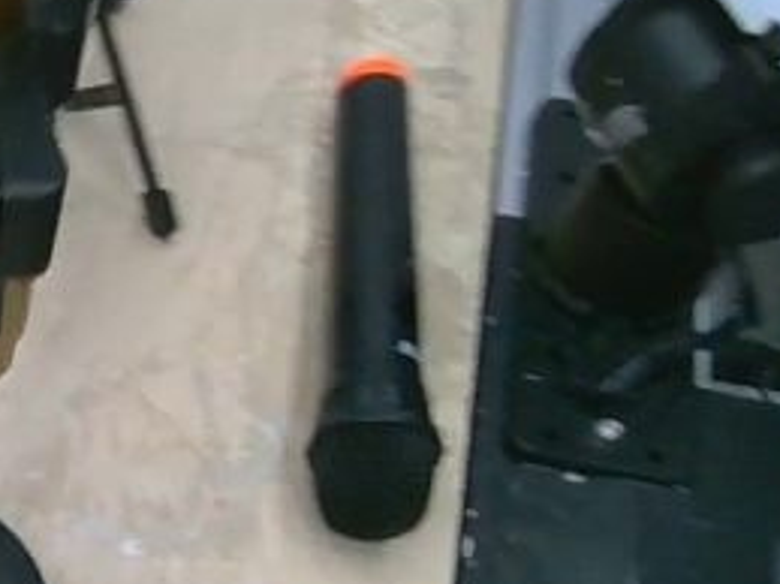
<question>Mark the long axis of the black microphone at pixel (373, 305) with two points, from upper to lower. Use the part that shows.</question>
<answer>(368, 59) and (377, 540)</answer>
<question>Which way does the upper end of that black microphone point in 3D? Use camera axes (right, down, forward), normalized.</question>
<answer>[-0.04, -0.72, 0.69]</answer>
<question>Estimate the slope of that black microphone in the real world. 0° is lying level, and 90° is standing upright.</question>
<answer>5 deg</answer>
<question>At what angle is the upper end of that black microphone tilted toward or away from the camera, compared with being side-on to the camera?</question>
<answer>45 deg away</answer>
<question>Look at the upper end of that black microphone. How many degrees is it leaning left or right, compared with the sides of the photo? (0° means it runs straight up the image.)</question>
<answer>1 deg left</answer>
